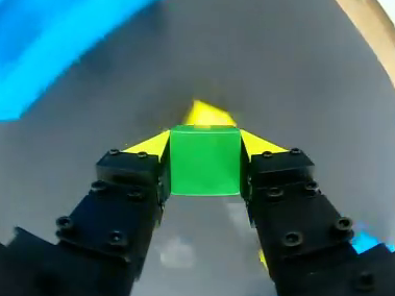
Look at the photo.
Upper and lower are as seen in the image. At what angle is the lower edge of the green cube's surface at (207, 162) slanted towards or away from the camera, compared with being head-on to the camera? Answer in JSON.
{"direction": "away", "degrees": 14}
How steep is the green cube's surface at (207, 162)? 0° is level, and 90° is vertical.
5 deg
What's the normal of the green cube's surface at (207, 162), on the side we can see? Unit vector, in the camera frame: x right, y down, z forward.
x=-0.03, y=0.18, z=-0.98
